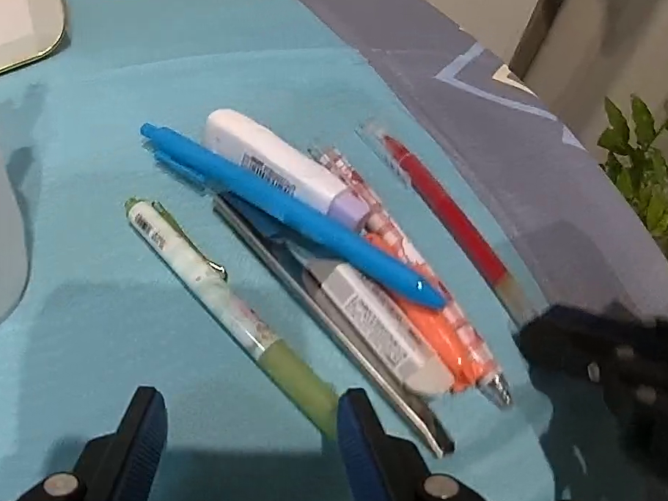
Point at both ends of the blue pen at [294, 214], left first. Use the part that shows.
[139, 130] and [444, 305]
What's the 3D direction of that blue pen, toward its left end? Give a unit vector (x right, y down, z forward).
(-0.84, -0.50, 0.22)
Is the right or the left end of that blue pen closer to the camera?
The right end
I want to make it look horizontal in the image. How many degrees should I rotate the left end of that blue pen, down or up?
Turn it down by 30°
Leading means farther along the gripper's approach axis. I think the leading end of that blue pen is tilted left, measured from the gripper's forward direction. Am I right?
Yes
